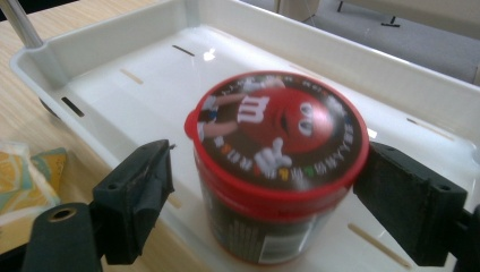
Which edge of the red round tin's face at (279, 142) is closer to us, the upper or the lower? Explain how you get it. Normal (right, down, forward): x=0.07, y=-0.62, z=-0.78
Result: Lower
